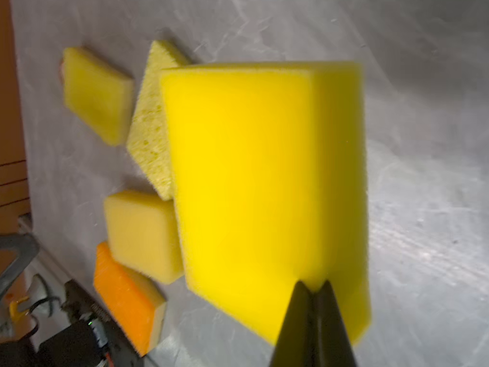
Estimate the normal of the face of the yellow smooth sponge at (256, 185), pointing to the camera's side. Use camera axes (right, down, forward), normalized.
[-0.74, 0.28, -0.61]
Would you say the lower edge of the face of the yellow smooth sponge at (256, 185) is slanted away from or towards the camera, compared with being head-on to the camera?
away
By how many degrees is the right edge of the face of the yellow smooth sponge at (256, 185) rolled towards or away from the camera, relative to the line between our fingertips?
towards by 37 deg
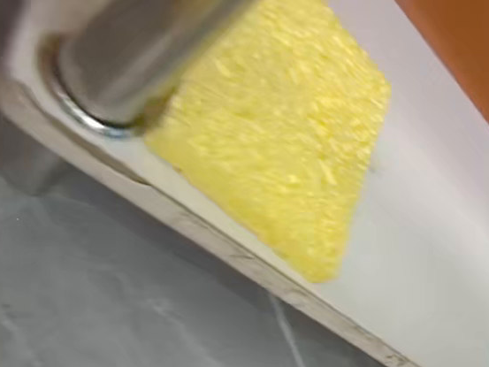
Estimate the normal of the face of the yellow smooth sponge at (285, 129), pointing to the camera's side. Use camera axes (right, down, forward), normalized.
[0.56, -0.38, -0.74]
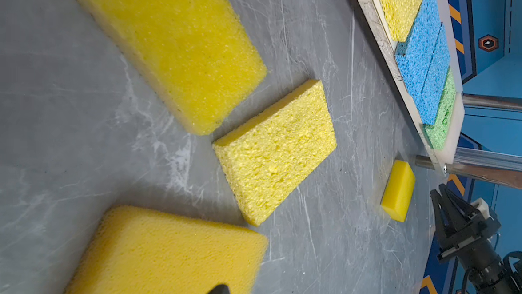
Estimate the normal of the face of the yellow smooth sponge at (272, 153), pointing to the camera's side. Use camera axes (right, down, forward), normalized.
[0.65, 0.15, -0.74]
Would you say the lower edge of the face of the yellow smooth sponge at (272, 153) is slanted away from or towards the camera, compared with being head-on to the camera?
away
